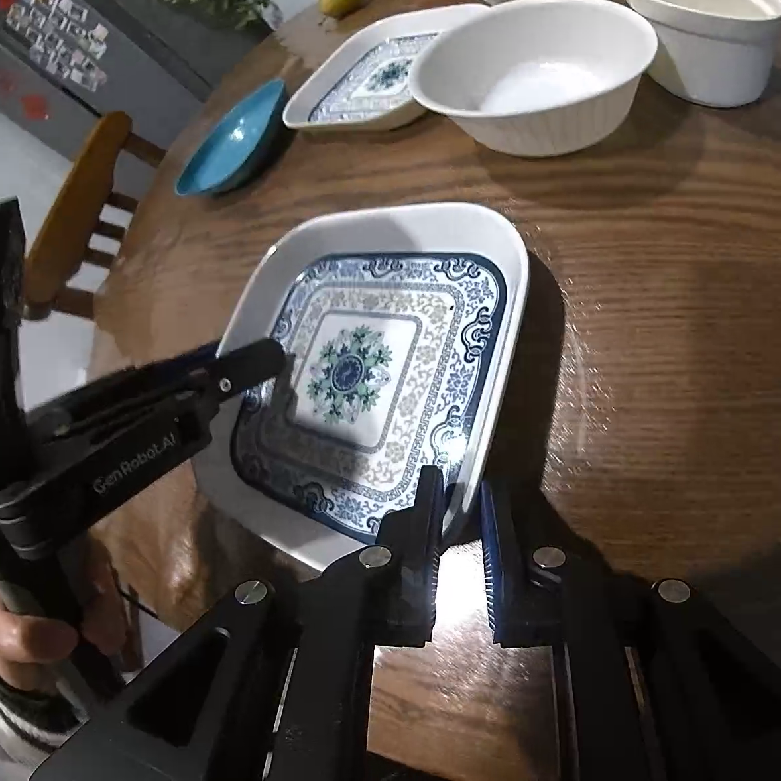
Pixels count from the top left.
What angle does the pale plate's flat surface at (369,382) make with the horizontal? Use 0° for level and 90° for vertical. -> 1°.
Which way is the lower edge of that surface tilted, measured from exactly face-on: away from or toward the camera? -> Toward the camera.
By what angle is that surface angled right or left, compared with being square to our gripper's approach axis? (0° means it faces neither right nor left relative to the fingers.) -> 25° left.
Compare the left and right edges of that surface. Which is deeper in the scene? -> The left edge.
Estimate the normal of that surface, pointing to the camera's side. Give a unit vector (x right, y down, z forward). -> [-0.51, -0.24, -0.83]
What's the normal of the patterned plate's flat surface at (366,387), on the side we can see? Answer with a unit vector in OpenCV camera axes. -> [-0.51, -0.24, -0.83]
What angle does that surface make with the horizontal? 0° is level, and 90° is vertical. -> 1°.
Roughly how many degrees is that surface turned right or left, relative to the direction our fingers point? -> 25° left.
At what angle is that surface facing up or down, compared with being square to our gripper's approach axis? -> 32° up.
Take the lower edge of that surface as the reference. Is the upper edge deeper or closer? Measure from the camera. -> Deeper.
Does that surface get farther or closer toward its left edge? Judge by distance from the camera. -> Farther.
